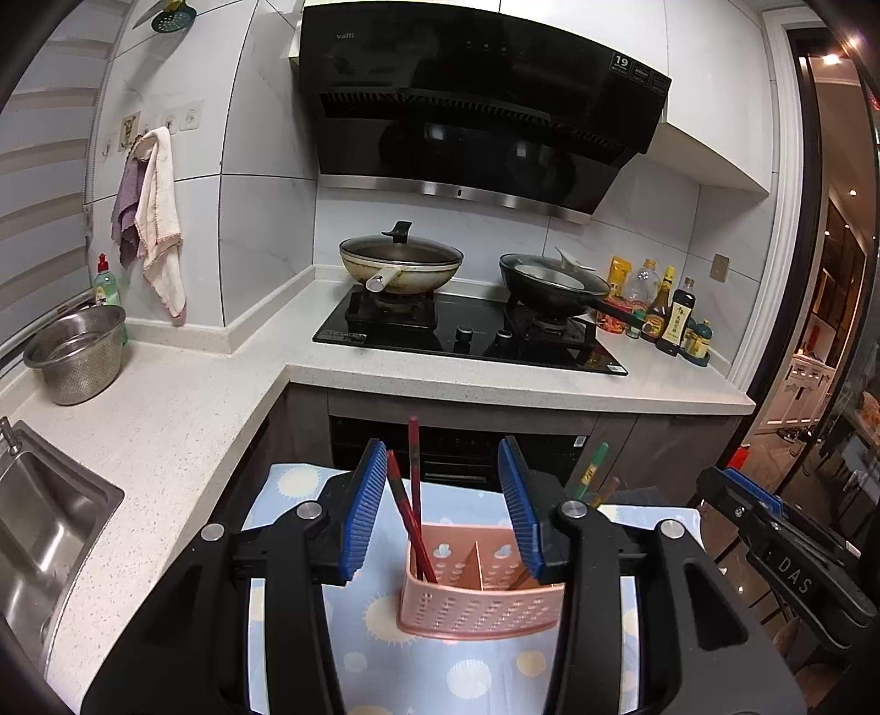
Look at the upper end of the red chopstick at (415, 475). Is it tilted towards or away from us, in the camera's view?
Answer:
towards
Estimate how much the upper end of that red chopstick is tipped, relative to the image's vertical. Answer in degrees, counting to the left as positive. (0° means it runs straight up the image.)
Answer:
2
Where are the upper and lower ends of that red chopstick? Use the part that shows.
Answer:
(413, 416) and (418, 534)
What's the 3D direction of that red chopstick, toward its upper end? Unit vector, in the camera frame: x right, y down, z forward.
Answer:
[-0.01, -0.99, -0.10]
